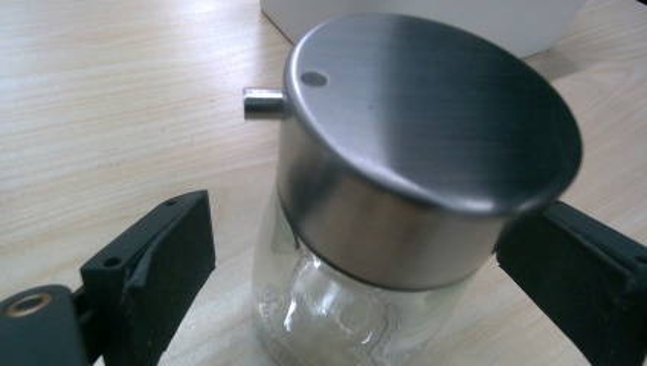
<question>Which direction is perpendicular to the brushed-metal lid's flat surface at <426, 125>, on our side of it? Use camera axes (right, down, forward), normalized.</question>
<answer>x=0.12, y=-0.60, z=-0.79</answer>
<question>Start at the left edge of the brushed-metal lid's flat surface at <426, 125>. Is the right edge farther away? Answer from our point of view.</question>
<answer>Yes.</answer>
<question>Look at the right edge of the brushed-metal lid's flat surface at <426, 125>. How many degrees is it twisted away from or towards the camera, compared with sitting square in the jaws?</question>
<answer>7 degrees away from the camera.</answer>
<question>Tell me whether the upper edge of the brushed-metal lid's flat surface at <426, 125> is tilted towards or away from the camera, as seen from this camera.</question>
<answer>Away from the camera.</answer>
